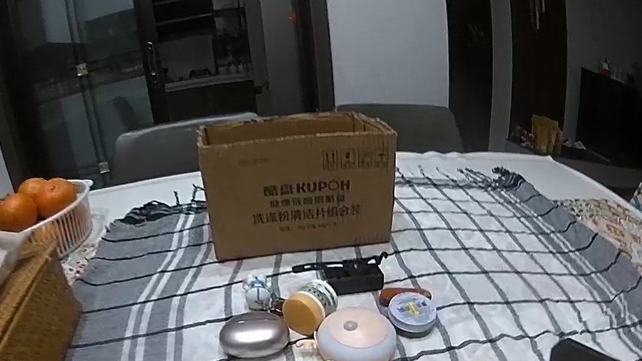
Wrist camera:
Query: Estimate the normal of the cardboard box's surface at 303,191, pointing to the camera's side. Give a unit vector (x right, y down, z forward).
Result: x=0.23, y=0.35, z=-0.91
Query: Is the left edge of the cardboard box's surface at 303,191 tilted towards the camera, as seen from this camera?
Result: Yep.
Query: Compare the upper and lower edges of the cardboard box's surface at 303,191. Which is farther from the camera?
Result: Lower.
